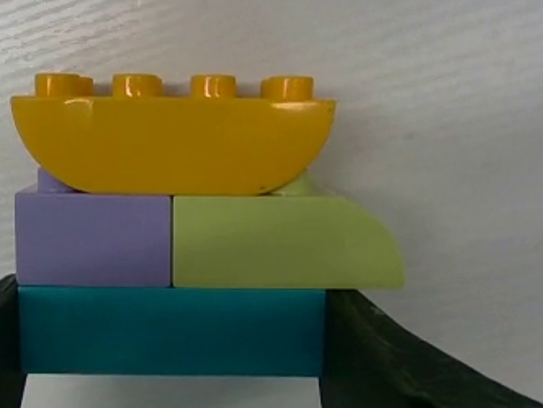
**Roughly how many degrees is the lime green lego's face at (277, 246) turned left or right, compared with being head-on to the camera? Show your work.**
Normal (right, down, forward): x=0.12, y=0.10, z=-0.99
Result: right by 8 degrees

